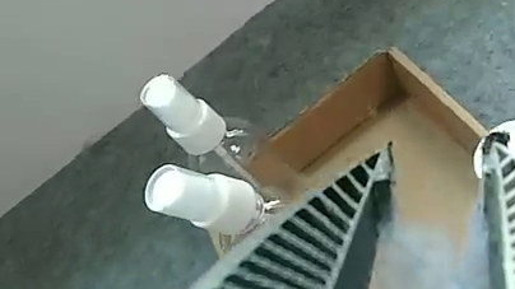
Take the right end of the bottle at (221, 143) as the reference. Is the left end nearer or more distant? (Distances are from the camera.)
Nearer
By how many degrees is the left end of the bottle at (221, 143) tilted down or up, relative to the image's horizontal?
34° up
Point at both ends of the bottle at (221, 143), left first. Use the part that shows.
(141, 89) and (297, 193)
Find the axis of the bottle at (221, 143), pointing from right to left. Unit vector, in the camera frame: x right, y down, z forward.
[-0.59, -0.44, -0.68]
